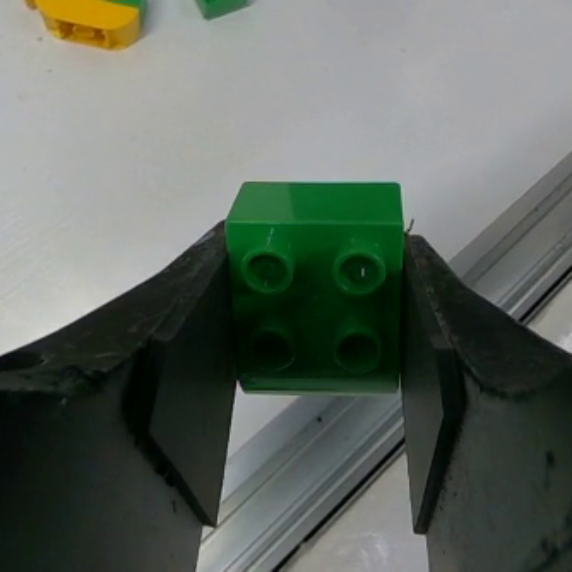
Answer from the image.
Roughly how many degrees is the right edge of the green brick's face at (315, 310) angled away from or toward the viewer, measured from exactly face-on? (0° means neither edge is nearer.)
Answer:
5 degrees toward
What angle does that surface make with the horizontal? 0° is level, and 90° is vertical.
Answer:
37 degrees
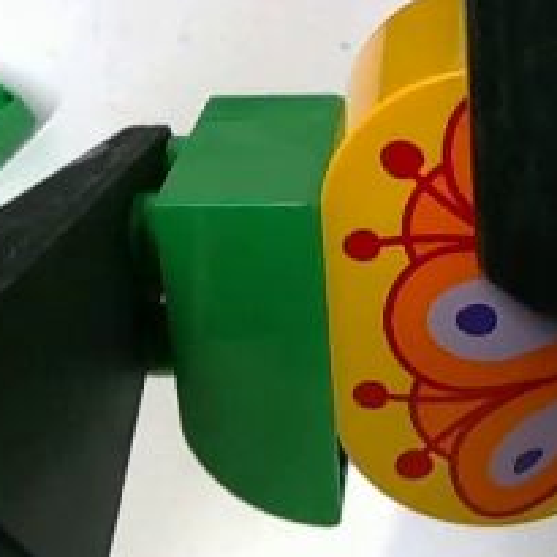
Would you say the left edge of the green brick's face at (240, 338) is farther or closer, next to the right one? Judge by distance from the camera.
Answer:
farther
